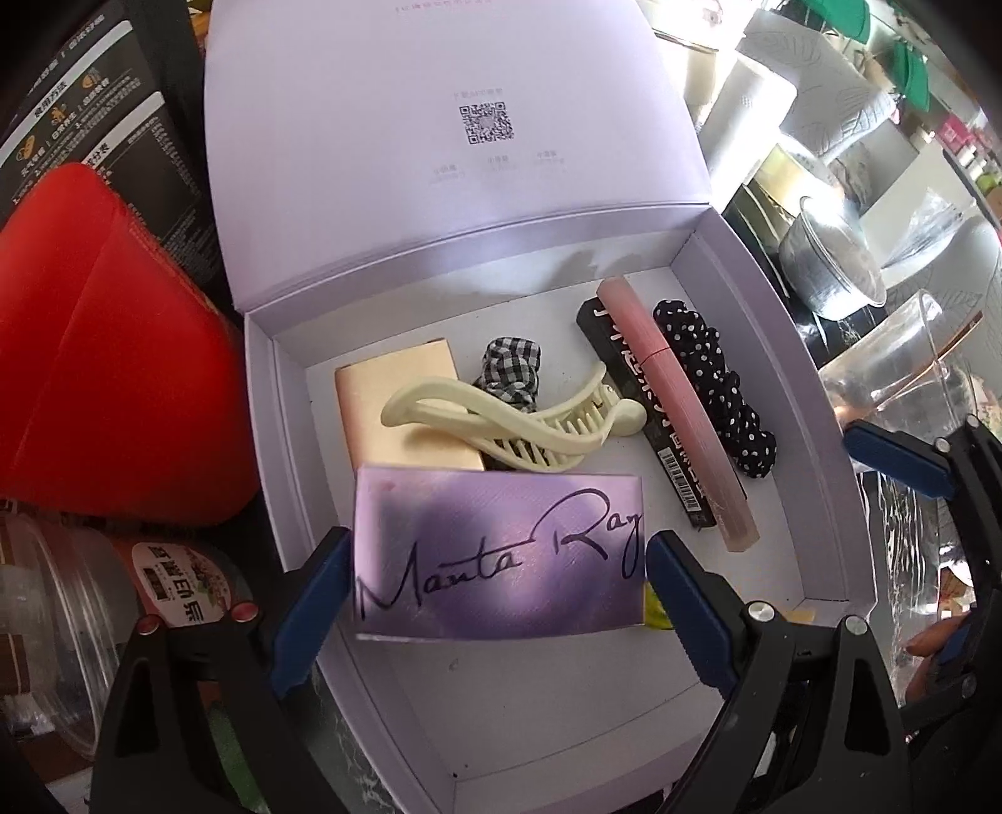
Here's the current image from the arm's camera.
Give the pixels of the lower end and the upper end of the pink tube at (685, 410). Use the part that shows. (746, 549) and (607, 278)
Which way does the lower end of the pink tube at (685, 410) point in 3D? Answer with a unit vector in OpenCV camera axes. [0.43, 0.87, -0.21]
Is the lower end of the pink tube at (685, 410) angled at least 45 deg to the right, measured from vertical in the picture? no
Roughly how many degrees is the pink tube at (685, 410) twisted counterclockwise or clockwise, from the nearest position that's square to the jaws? 29 deg counterclockwise
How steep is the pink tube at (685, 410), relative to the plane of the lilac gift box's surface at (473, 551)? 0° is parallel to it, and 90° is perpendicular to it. 0 deg
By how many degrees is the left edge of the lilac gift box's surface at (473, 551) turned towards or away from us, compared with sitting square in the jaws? 4 deg towards us
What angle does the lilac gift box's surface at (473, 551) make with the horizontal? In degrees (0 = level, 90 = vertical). 2 deg
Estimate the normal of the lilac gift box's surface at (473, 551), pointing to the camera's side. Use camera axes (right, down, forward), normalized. [0.08, -0.27, -0.96]
